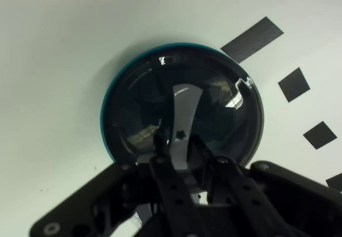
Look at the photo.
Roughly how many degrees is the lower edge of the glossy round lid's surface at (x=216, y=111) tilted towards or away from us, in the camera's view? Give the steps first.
Normal (right, down, forward): x=0.12, y=0.27, z=-0.96
Result: 15 deg away from us

